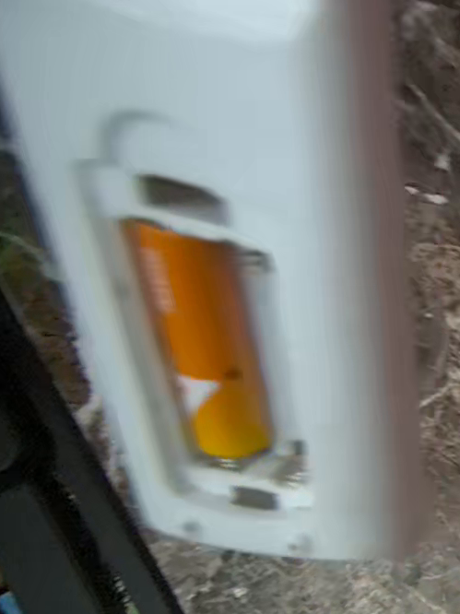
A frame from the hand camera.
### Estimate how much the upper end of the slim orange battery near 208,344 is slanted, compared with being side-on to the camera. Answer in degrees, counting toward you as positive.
25

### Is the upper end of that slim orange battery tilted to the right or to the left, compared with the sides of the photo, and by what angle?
left by 16 degrees

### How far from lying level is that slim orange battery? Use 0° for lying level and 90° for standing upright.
47 degrees

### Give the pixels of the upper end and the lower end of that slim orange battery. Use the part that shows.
172,220 and 242,459

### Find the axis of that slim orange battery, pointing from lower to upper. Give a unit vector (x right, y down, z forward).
x=-0.12, y=-0.92, z=-0.38

